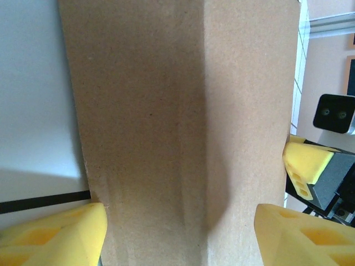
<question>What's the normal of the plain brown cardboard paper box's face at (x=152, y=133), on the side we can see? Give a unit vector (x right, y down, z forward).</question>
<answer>x=-0.10, y=0.26, z=-0.96</answer>
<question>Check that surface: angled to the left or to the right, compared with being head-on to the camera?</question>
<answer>to the left</answer>
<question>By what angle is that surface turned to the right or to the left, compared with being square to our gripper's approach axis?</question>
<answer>to the left by 6°</answer>
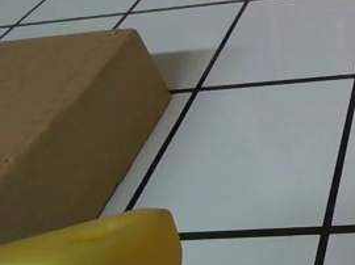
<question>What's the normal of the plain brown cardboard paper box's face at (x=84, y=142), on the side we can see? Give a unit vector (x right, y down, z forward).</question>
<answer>x=0.84, y=-0.04, z=-0.54</answer>
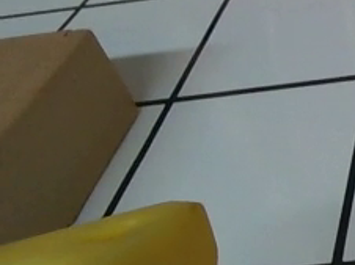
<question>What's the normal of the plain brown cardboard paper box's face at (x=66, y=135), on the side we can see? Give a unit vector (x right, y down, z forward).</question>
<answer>x=0.86, y=-0.08, z=-0.50</answer>
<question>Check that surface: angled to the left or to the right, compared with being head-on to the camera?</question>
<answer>to the right</answer>
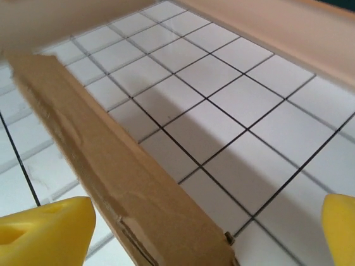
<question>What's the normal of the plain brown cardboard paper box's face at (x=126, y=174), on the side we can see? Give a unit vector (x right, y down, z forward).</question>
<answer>x=0.20, y=-0.80, z=-0.57</answer>
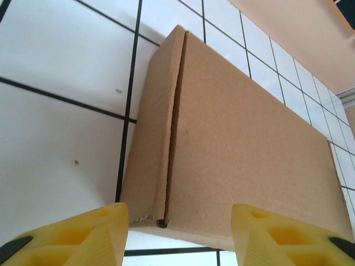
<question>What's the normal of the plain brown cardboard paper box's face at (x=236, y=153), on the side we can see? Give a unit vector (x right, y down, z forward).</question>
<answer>x=0.61, y=-0.32, z=-0.72</answer>
